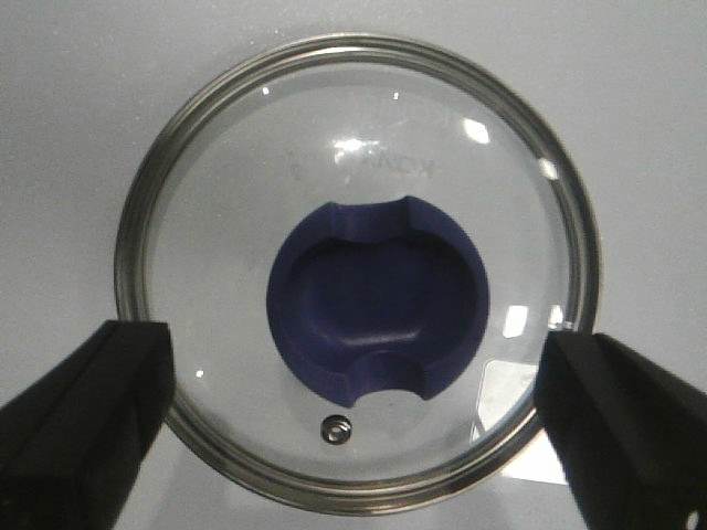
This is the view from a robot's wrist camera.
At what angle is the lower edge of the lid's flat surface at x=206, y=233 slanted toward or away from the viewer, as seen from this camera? Away from the viewer by 3°
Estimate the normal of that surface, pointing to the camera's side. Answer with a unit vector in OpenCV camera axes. x=0.04, y=0.10, z=-0.99
